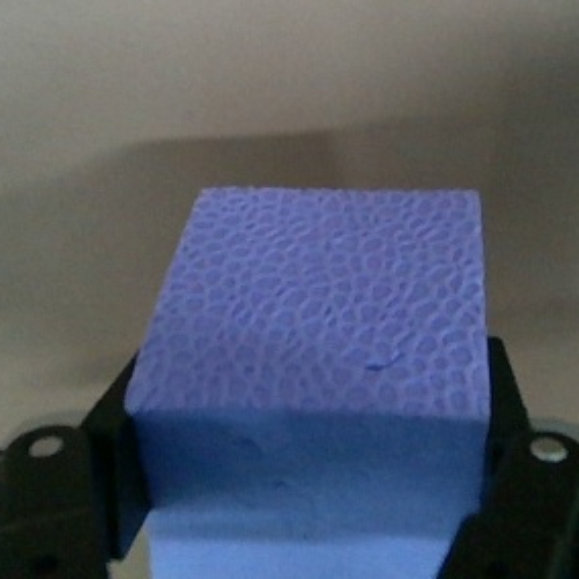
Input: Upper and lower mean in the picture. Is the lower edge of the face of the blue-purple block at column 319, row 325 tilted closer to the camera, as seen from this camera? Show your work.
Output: Normal (right, down, forward): (-0.12, -0.71, -0.70)
Result: Yes
